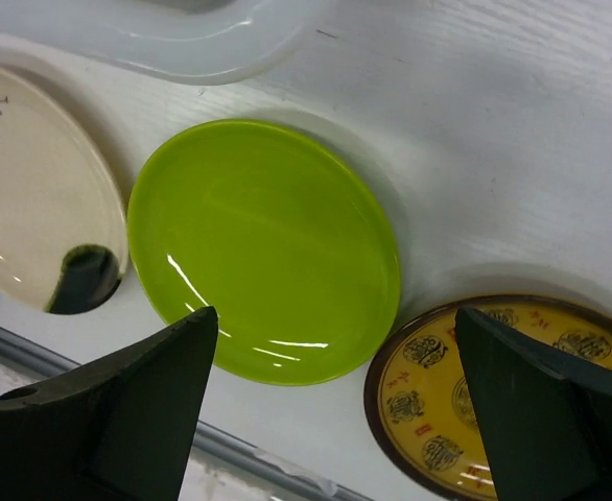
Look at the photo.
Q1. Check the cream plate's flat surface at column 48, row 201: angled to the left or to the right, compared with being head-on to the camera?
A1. left

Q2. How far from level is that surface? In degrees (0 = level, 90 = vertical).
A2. 1 deg

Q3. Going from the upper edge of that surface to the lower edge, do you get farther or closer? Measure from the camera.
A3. farther

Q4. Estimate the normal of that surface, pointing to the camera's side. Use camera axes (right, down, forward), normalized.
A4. x=-0.32, y=0.41, z=-0.85

